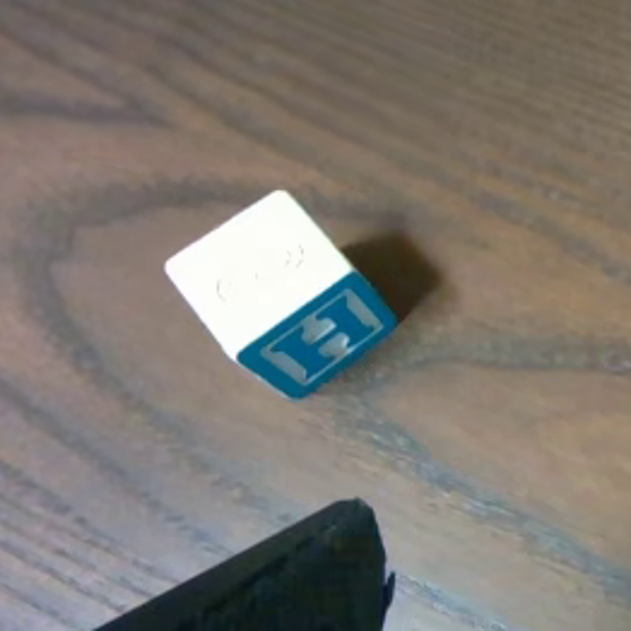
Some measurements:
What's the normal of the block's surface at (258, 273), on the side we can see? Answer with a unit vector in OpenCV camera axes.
[-0.37, -0.40, -0.84]
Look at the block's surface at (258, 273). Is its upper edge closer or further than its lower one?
further
